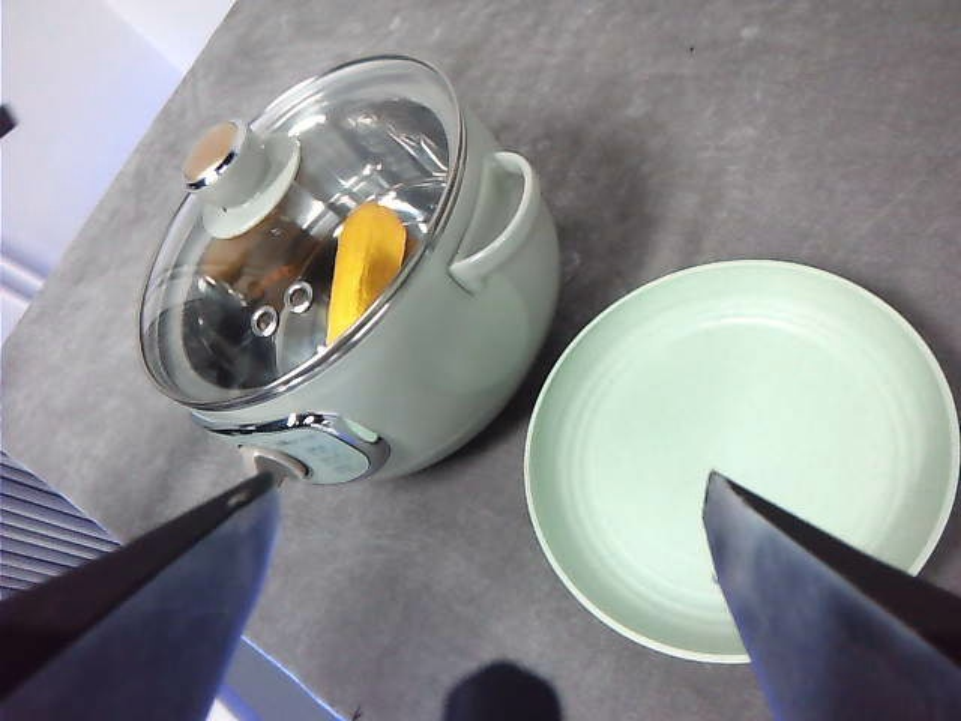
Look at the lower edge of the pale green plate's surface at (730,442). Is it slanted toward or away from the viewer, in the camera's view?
Toward

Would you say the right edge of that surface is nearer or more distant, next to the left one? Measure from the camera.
Nearer

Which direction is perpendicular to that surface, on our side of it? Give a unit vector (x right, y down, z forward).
[-0.52, -0.41, -0.75]

